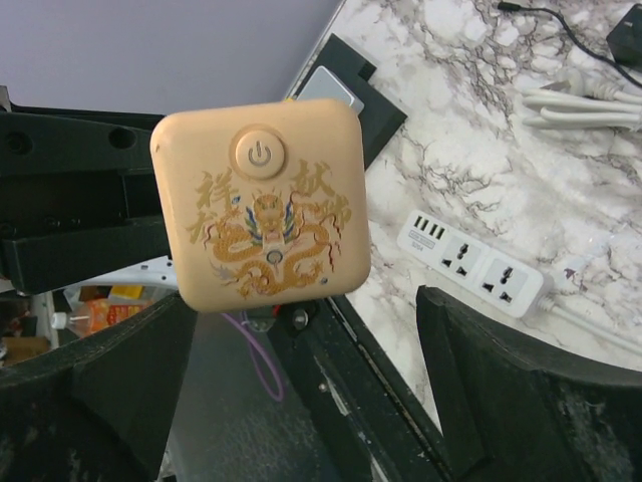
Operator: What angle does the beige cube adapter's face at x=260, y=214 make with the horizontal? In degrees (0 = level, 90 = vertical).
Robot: 54 degrees.
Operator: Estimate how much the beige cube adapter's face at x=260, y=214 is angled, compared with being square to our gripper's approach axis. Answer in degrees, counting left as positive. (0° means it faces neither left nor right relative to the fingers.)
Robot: -8
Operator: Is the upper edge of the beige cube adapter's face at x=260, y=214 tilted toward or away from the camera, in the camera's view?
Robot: Toward the camera.
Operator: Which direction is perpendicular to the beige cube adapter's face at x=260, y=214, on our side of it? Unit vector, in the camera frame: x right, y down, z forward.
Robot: x=0.10, y=0.22, z=-0.97
